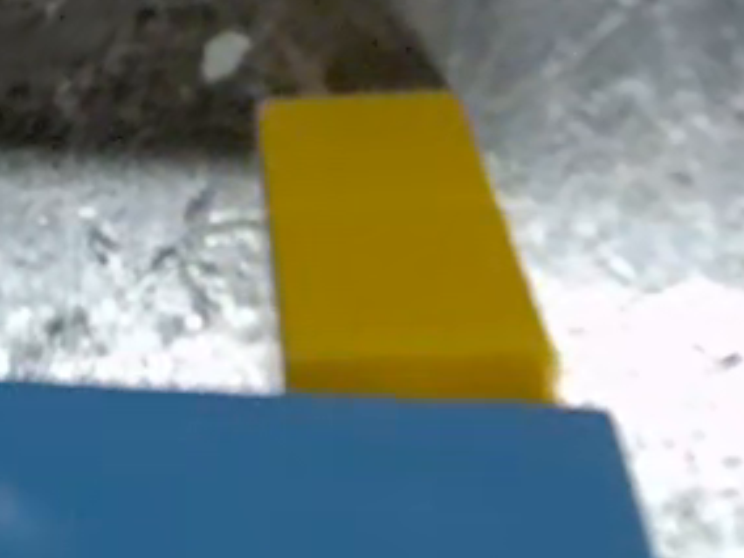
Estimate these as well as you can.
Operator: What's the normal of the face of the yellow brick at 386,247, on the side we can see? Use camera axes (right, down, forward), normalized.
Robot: [-0.01, -0.84, -0.54]
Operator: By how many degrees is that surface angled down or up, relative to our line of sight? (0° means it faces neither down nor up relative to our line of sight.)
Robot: 58° up.
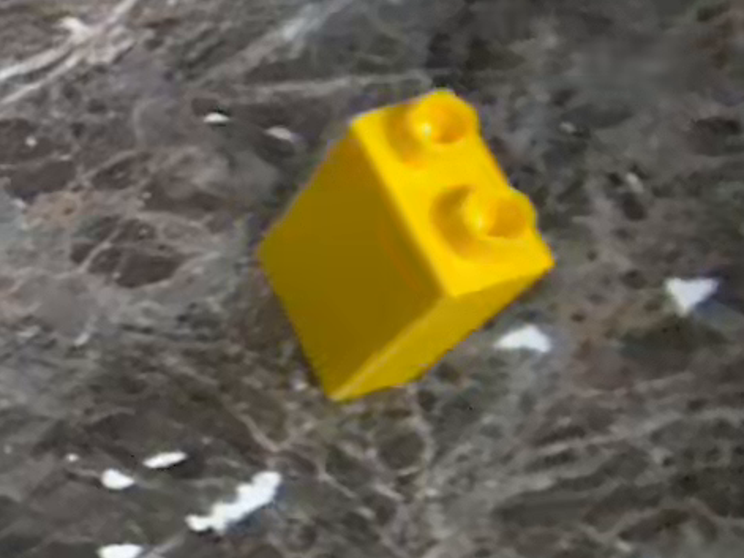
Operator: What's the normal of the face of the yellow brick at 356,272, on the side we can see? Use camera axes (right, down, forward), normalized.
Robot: [-0.81, 0.25, -0.53]
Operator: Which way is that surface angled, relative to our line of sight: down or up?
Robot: Down.
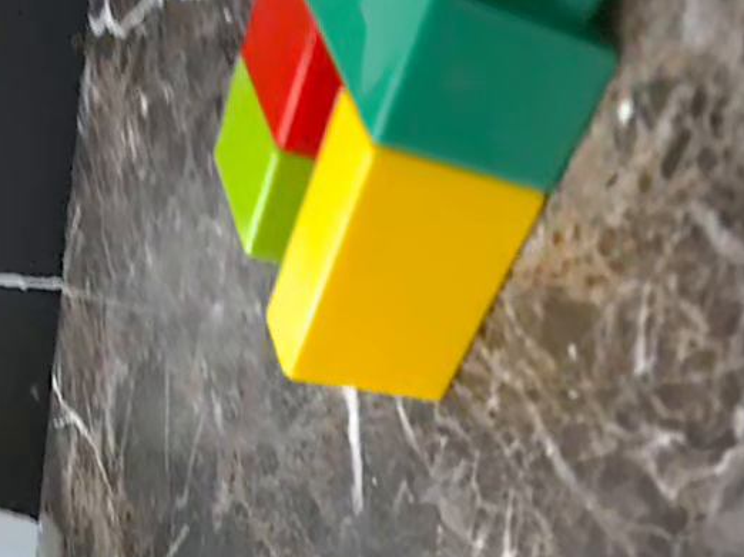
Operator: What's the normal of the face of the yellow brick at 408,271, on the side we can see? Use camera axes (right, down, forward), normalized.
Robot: [0.26, 0.58, -0.77]
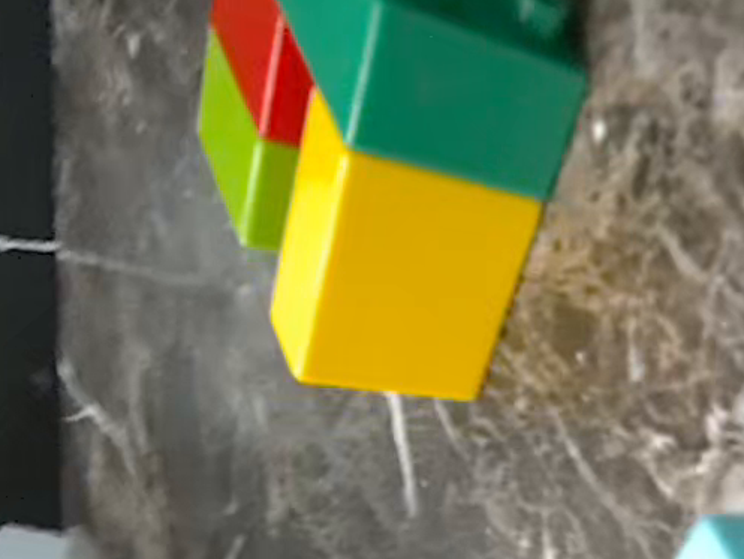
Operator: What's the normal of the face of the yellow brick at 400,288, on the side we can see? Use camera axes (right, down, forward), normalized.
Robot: [0.25, 0.60, -0.76]
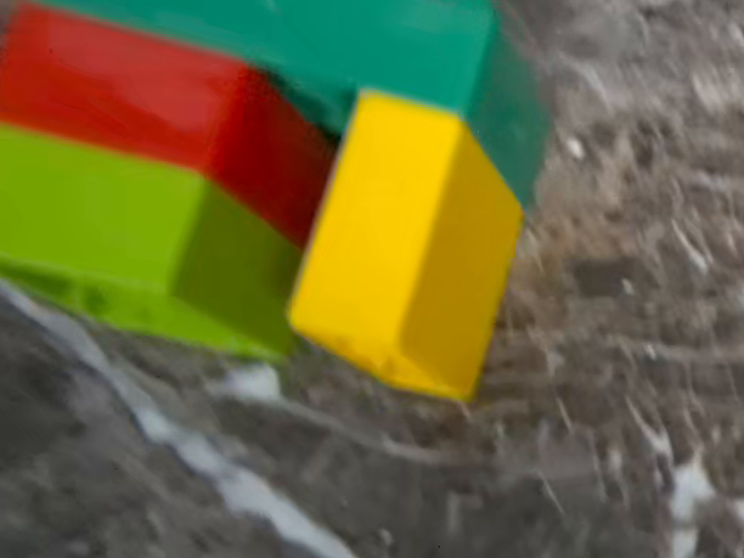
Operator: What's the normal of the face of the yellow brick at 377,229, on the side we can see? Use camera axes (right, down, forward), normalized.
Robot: [-0.37, -0.35, -0.86]
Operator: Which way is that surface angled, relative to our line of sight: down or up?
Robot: Up.
